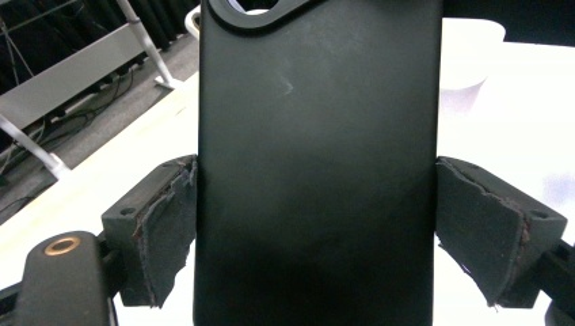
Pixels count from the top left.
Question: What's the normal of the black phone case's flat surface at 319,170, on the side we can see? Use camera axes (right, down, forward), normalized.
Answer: x=-0.06, y=-0.07, z=-1.00

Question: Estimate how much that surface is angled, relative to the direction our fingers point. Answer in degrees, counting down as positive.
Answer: -22

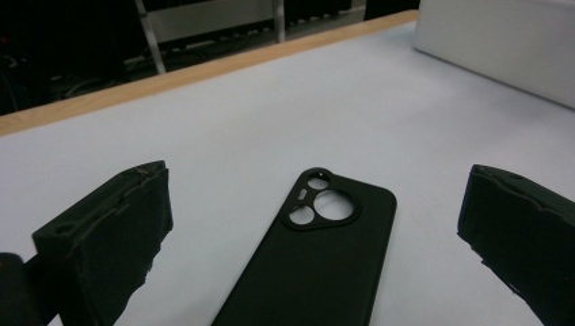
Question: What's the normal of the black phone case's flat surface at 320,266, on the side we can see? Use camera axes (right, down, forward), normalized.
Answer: x=-0.01, y=-0.73, z=-0.68

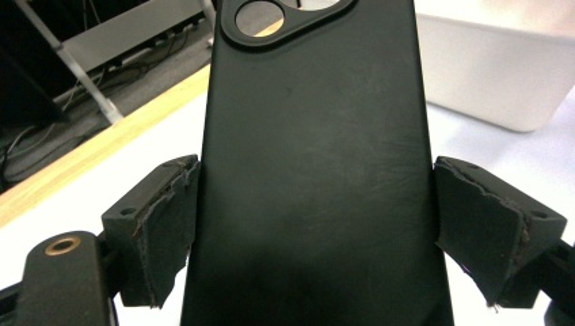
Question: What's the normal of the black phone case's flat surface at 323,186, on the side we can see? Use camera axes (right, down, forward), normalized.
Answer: x=-0.03, y=-0.27, z=-0.96

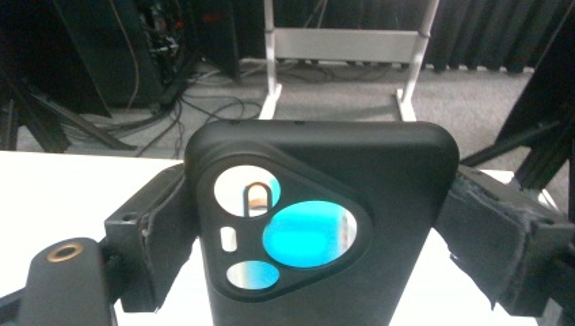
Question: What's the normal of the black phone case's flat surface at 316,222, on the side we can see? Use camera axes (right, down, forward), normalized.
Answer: x=0.07, y=0.42, z=-0.91

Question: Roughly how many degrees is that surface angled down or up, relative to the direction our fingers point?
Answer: Down by 7 deg.

